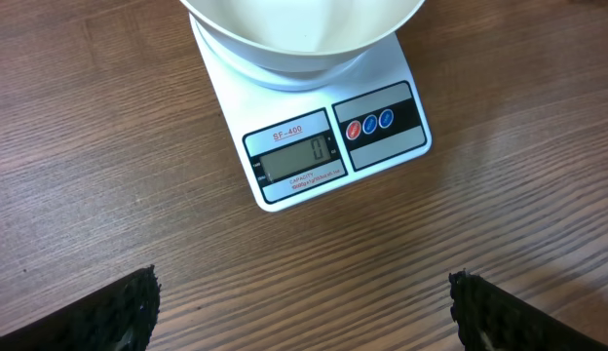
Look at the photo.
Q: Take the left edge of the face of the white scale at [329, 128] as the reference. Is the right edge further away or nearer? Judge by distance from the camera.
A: Further away.
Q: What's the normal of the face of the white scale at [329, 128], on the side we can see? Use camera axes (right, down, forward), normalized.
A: [0.15, 0.02, -0.99]
